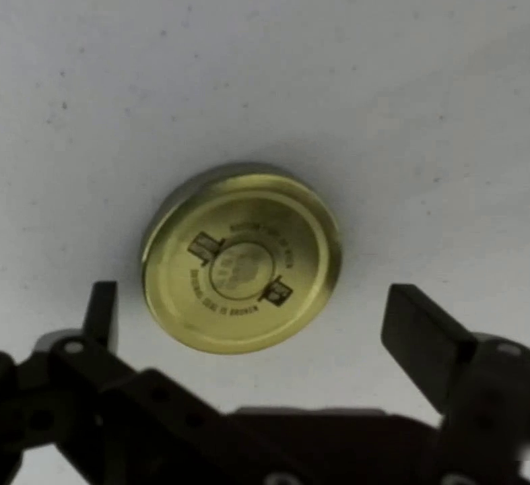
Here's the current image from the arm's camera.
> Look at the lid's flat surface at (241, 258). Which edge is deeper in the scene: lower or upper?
Lower.
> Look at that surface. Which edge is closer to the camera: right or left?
Left.
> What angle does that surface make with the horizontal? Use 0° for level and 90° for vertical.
2°.
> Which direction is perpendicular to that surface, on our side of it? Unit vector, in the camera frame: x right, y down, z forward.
[0.28, 0.37, -0.89]
